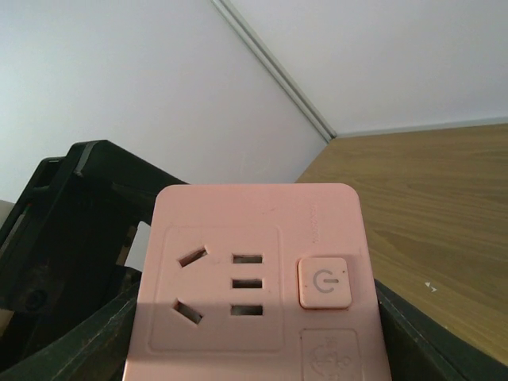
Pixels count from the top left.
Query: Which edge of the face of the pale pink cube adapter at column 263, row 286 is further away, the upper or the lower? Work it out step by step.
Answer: Normal (right, down, forward): x=-0.01, y=-0.47, z=-0.88
Result: the upper edge
